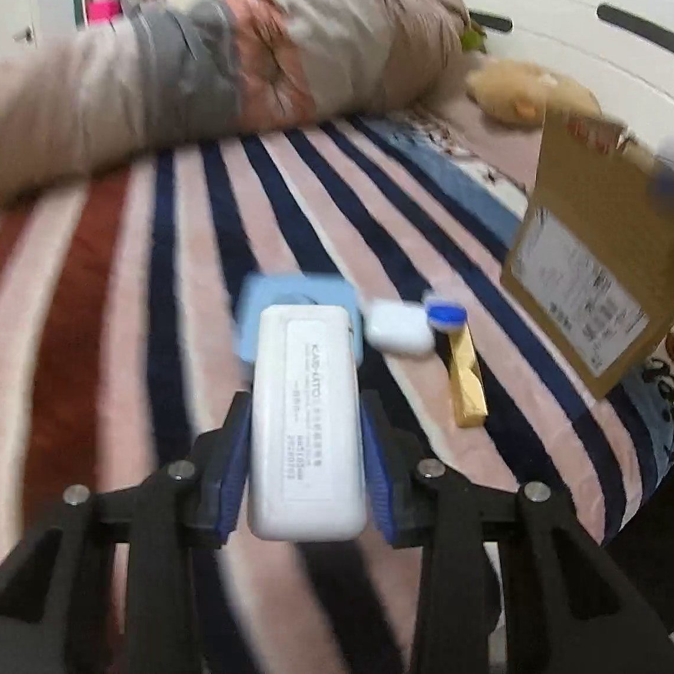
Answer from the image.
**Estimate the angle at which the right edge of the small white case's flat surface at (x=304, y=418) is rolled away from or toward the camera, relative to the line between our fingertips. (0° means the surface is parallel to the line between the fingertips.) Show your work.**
Normal (right, down, forward): (0.08, -0.56, -0.83)
Line between the fingertips: (1.00, 0.00, 0.10)
Result: 0°

